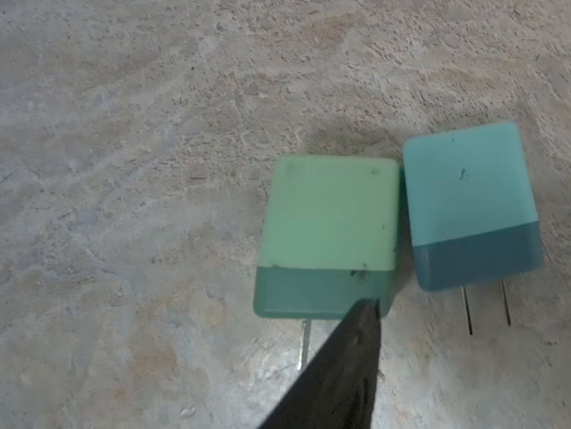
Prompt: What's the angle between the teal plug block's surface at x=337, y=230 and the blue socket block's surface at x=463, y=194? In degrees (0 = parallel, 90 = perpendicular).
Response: 1°

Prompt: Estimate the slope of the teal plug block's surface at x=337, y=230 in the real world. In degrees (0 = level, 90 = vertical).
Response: 4°

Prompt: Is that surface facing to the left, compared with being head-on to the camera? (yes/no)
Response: yes

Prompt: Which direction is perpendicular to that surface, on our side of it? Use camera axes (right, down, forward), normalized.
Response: [-0.32, -0.02, -0.95]

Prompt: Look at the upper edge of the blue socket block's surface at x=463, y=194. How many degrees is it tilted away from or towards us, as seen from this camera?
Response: away by 2°

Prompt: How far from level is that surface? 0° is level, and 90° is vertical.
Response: 3°

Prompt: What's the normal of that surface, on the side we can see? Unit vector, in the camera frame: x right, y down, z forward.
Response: [-0.34, -0.02, -0.94]

